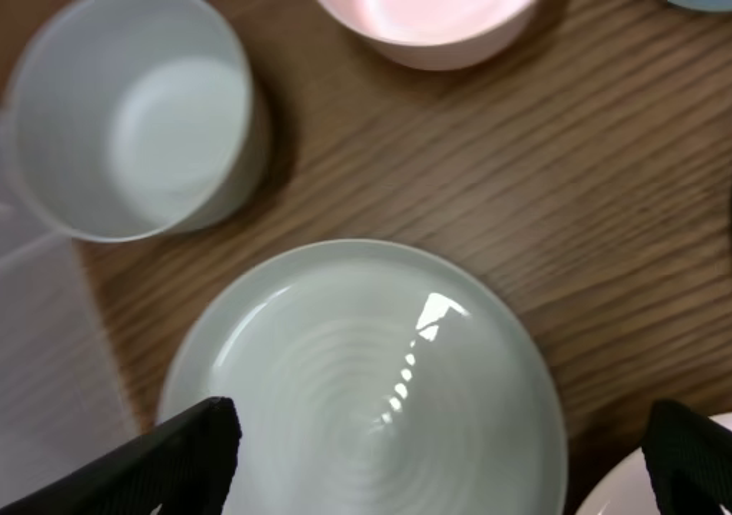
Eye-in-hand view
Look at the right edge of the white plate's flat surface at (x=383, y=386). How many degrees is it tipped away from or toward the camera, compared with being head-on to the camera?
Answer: Toward the camera by 14°.
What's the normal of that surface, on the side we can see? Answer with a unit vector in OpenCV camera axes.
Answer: [-0.27, -0.09, -0.96]
